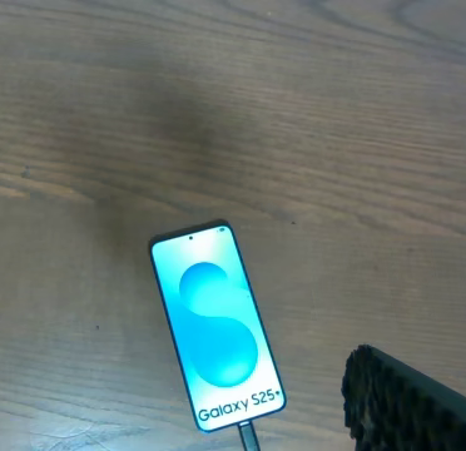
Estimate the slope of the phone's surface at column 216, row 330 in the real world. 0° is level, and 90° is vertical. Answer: 2 degrees
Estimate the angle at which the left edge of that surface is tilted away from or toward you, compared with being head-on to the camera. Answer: toward by 10 degrees
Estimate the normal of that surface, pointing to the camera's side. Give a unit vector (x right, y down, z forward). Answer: [0.20, -0.24, -0.95]
